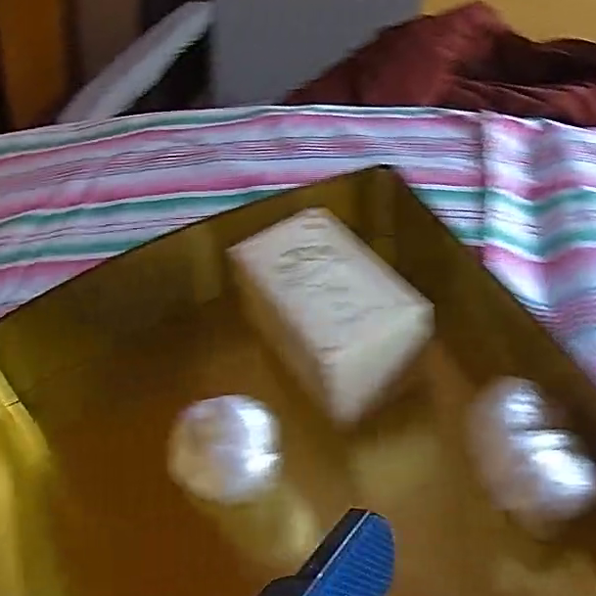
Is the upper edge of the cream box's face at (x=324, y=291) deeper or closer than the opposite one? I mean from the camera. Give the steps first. Normal (right, down, forward): (-0.17, -0.72, -0.67)
Result: deeper
